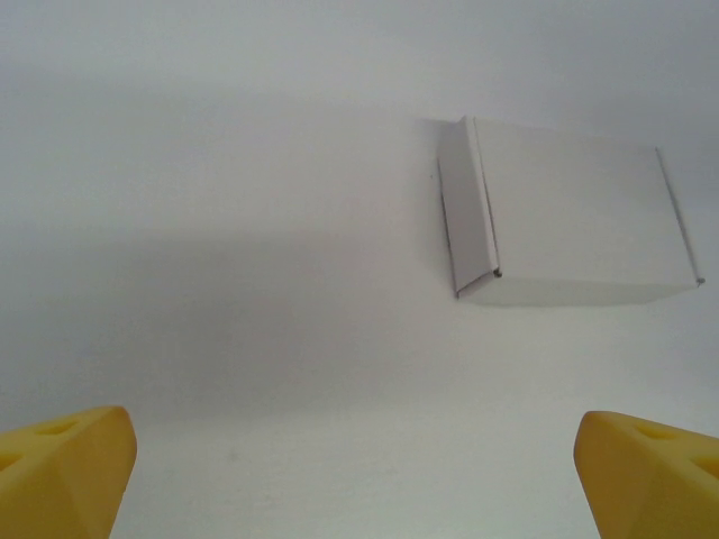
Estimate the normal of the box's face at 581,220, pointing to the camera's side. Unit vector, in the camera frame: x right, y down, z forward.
(0.28, -0.33, -0.90)

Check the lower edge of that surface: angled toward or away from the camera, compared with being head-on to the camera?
Toward the camera

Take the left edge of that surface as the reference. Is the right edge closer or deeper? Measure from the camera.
Deeper

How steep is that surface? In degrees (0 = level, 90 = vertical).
1°

